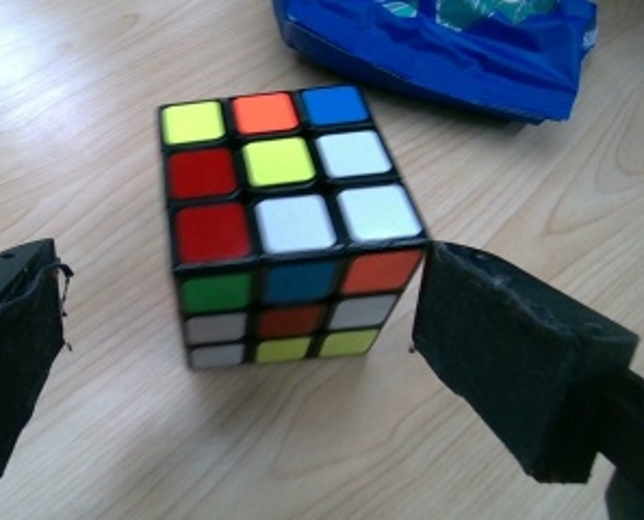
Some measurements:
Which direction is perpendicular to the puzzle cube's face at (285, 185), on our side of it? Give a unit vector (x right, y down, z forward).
x=0.15, y=-0.55, z=-0.82
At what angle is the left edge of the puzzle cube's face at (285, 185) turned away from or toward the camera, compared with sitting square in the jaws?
Away by 4 degrees
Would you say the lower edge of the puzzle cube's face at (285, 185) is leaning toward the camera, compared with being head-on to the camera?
Yes
